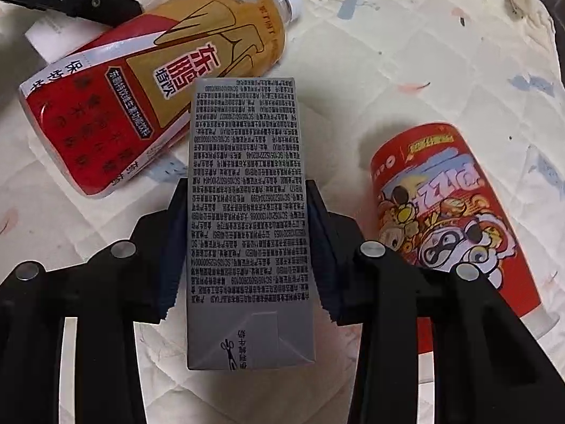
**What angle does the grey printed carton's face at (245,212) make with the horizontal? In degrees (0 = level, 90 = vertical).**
3°

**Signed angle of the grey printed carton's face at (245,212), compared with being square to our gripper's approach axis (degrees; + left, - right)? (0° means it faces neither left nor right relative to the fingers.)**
-4

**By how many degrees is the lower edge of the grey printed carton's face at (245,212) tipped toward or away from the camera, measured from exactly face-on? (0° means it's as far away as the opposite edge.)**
Toward by 11°

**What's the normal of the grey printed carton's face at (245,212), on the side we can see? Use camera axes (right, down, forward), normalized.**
(0.16, -0.20, -0.97)

